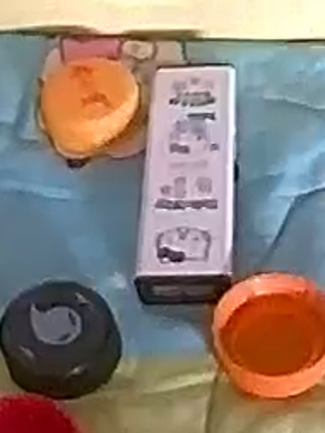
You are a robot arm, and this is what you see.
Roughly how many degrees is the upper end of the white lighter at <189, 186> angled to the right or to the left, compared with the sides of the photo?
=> 2° right
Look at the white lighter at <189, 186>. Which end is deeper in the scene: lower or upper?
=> upper
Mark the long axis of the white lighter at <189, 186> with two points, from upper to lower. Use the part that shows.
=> <193, 63> and <184, 309>
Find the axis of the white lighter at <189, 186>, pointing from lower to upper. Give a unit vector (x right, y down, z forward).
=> [0.05, -0.80, 0.60]
